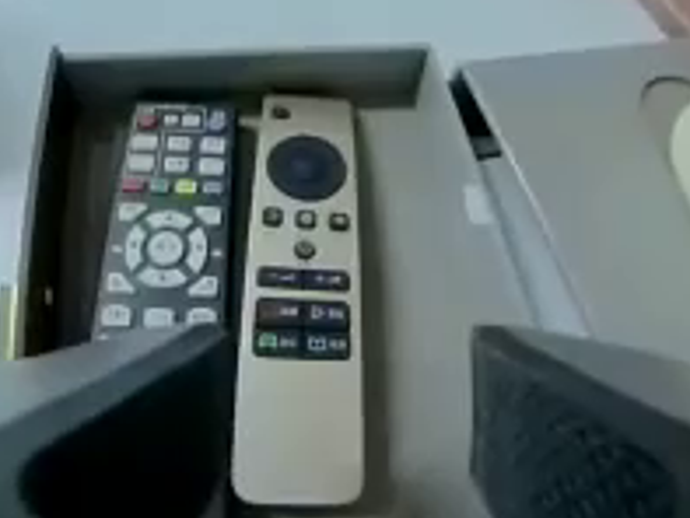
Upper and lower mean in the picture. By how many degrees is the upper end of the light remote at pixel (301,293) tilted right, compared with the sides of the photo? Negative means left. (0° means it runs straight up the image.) 0
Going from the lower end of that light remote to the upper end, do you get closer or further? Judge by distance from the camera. Further
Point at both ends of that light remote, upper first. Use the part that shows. (303,97) and (302,506)
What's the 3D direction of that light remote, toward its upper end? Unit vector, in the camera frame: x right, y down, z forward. (-0.04, -0.93, 0.36)
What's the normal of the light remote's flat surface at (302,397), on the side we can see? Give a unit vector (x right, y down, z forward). (0.20, -0.30, -0.93)
